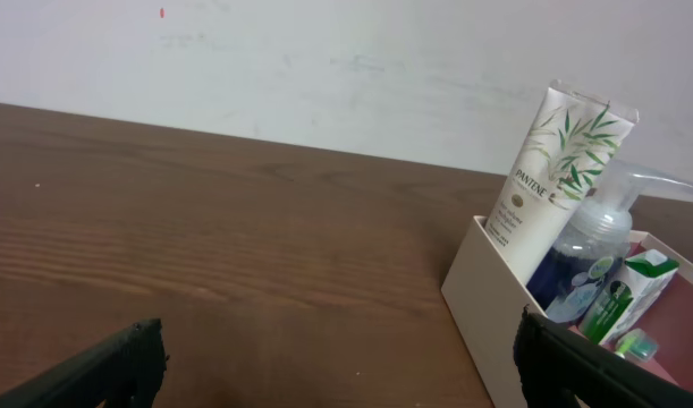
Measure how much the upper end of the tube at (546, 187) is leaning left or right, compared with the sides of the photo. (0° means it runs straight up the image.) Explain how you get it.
Ends: upper (596, 90); lower (501, 273)
Result: right by 27 deg
